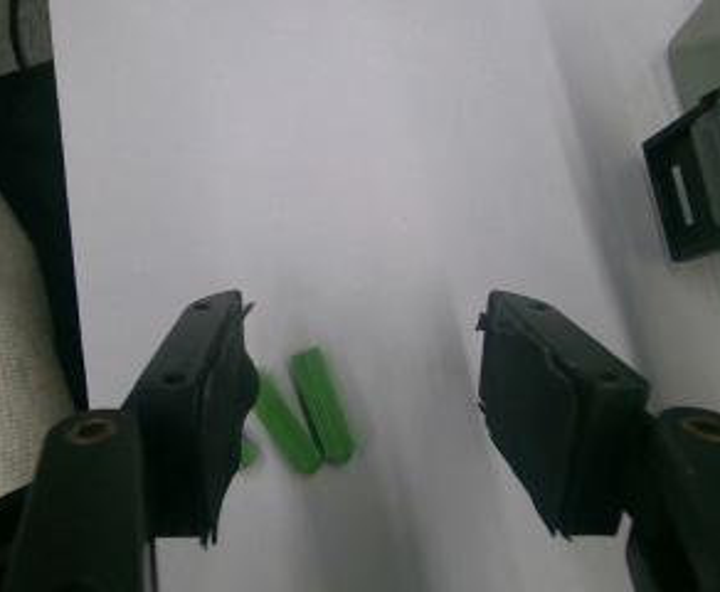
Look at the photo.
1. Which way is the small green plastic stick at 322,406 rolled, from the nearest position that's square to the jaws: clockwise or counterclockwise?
counterclockwise
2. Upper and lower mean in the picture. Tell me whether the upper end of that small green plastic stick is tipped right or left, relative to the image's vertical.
left
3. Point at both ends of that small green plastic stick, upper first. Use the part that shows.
302,351 and 342,462
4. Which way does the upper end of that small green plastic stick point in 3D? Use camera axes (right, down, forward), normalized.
[-0.36, -0.92, 0.16]
